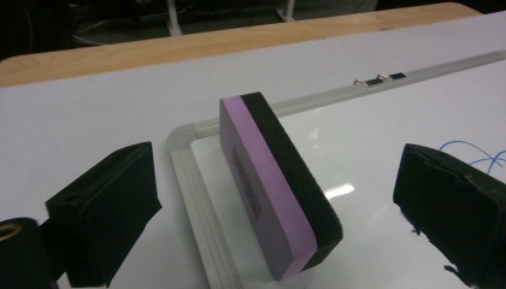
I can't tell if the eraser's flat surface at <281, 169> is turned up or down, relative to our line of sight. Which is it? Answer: up
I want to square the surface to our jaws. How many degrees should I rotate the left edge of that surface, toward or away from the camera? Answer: turn it away from the camera by 2 degrees
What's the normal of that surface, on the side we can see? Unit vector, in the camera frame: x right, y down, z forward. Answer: x=0.04, y=-0.63, z=-0.78
